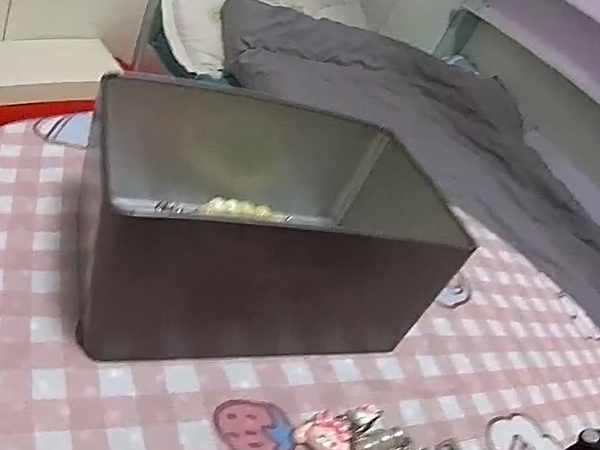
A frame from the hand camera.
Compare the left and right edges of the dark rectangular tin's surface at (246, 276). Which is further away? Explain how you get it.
Normal (right, down, forward): (0.31, 0.65, -0.69)
Result: Right.
